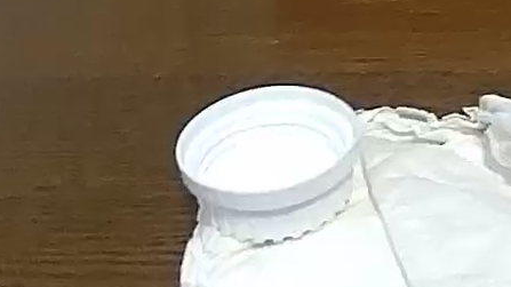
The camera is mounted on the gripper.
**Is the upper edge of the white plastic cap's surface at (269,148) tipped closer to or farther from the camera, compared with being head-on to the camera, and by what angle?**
55° farther from the camera

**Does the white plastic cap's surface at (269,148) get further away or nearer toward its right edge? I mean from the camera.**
Nearer

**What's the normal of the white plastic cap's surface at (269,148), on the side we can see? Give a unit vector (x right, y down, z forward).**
(-0.15, -0.81, -0.56)

